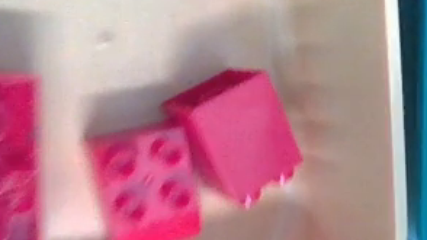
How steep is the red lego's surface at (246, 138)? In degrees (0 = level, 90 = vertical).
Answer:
1 degree
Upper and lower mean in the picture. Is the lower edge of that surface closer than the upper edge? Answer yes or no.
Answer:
no
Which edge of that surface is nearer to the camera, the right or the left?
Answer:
left
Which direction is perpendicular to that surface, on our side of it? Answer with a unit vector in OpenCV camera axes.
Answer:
(0.33, 0.11, -0.94)
